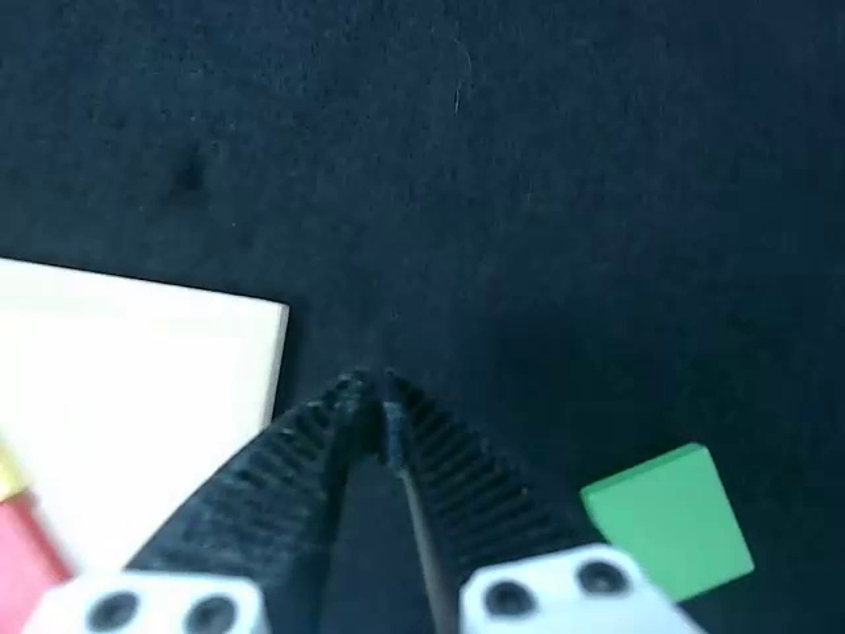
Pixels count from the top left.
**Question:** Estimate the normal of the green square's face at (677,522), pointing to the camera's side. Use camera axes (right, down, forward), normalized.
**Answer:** [0.03, -0.07, -1.00]

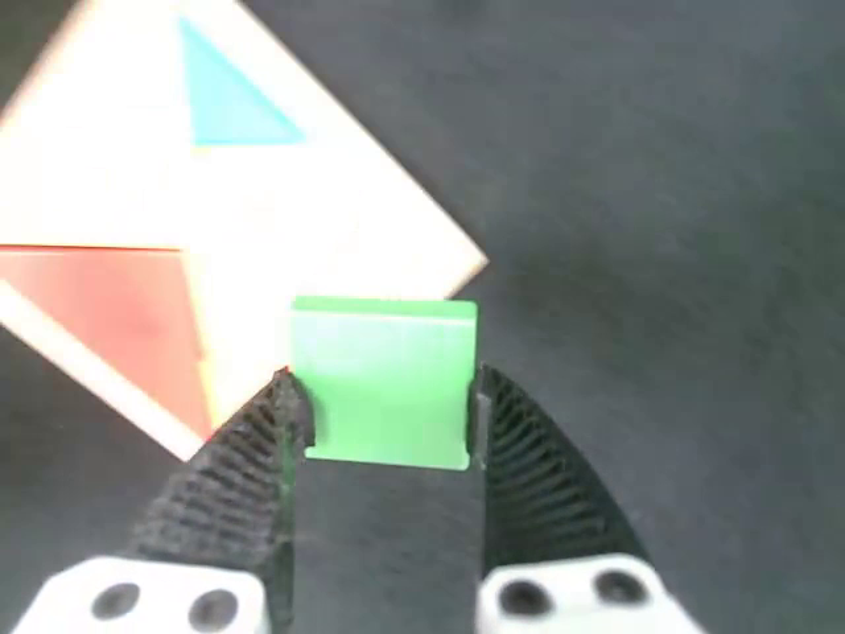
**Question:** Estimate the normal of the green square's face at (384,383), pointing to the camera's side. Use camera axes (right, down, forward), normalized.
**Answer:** [-0.13, 0.27, -0.95]

